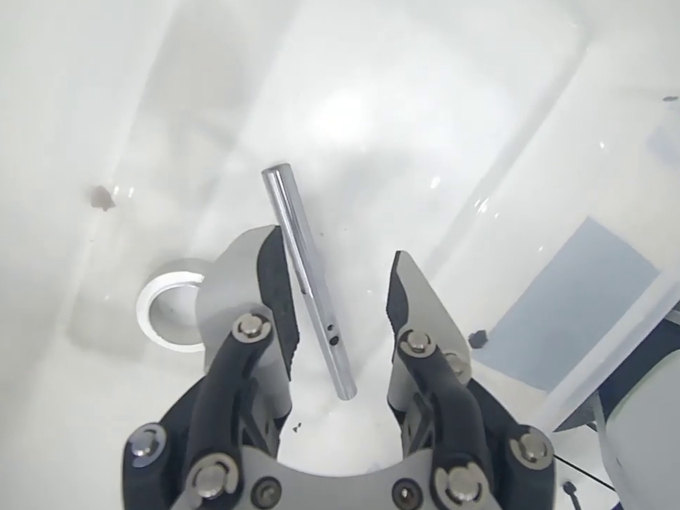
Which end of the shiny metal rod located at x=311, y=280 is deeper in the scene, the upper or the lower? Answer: Lower
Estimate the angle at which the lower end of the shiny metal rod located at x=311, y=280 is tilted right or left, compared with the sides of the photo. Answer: Right by 17 deg
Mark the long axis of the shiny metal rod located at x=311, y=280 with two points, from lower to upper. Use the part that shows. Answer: x=349, y=399 and x=276, y=165
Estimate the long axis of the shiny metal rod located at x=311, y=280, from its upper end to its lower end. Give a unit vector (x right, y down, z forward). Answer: [0.23, 0.88, 0.41]
